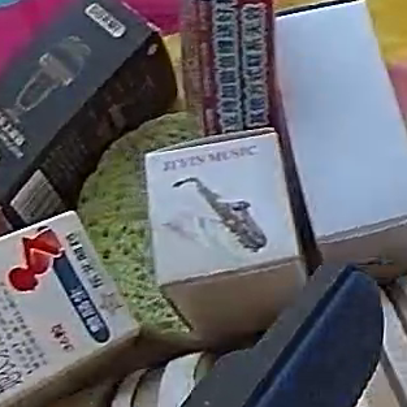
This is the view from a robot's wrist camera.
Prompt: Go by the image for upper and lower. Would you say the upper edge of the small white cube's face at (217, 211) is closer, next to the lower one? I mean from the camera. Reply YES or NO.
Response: NO

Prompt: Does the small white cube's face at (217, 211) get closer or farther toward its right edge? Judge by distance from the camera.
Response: Closer

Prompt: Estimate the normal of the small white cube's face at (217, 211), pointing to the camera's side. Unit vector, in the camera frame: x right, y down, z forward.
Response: x=-0.20, y=-0.46, z=-0.87

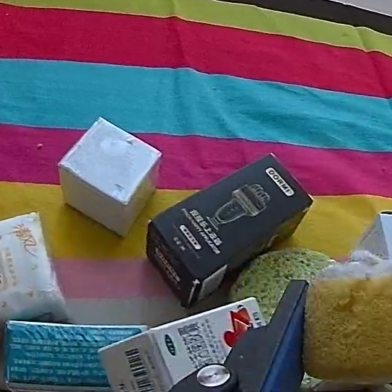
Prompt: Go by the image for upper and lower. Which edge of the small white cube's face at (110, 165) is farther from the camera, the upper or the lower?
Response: Upper

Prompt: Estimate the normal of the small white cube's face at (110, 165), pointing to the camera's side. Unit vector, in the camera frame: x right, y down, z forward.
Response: x=0.15, y=-0.54, z=-0.83

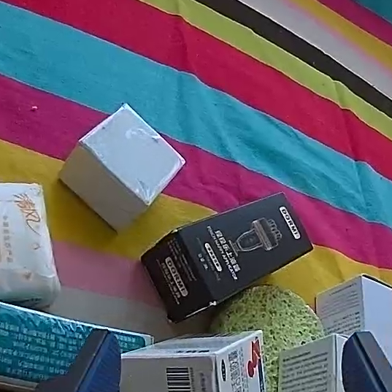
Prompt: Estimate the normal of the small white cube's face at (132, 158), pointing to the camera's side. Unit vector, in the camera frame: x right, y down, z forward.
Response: x=0.54, y=-0.43, z=-0.72

